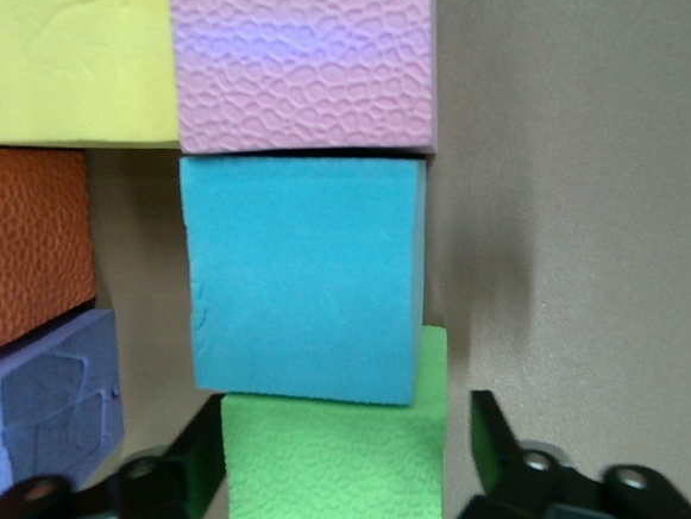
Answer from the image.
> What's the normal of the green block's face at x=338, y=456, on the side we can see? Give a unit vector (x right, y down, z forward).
x=-0.20, y=0.22, z=-0.95
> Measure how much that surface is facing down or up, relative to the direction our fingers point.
3° down.
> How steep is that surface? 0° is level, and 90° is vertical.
1°.
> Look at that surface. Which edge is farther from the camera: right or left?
Left.
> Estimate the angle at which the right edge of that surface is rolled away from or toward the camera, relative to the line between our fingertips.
8° toward.
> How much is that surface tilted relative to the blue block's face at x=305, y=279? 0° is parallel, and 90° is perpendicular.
1°.
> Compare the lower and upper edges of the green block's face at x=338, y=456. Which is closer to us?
Upper.
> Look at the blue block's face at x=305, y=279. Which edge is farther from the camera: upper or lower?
Lower.
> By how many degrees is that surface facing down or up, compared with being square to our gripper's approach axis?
3° down.
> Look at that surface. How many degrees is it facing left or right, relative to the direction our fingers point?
7° left.
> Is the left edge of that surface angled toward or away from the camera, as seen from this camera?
Away.
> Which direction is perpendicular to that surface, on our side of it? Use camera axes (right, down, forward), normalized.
x=-0.19, y=0.21, z=-0.96
